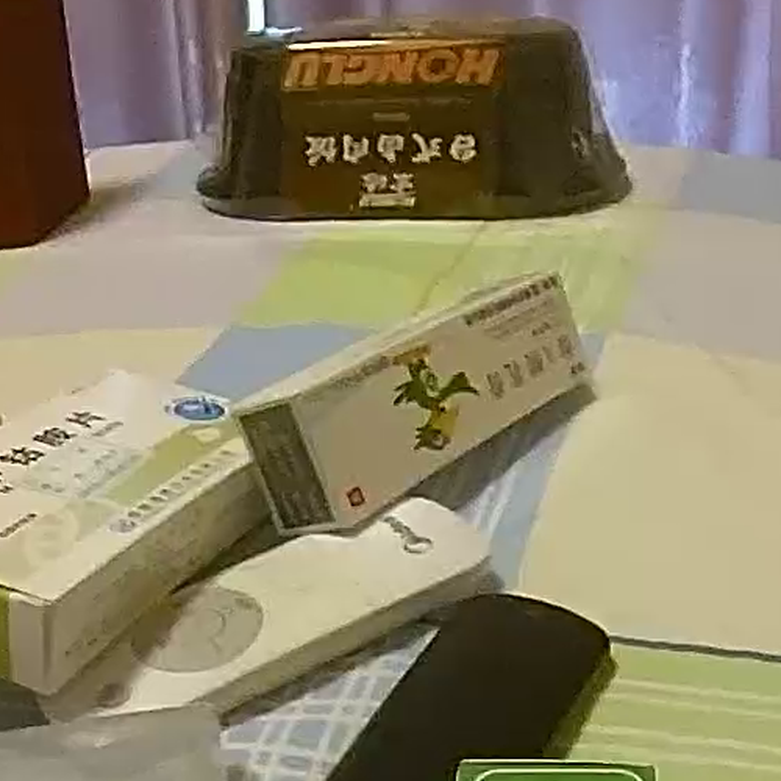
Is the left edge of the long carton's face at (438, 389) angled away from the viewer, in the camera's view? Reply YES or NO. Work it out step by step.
Normal (right, down, forward): x=0.71, y=-0.16, z=-0.68
Result: NO
